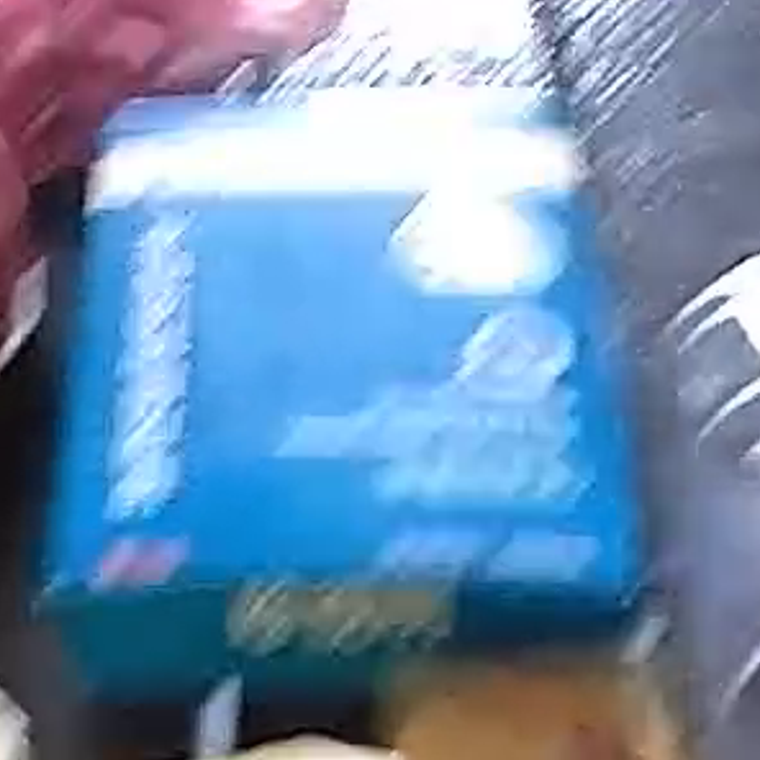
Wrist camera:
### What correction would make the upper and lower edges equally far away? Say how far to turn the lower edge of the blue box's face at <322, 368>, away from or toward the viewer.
Turn it 41 deg away from the viewer.

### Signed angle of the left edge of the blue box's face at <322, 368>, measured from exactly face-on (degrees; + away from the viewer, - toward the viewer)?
4

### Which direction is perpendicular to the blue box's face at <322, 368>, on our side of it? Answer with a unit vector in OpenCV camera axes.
x=-0.02, y=-0.65, z=-0.76

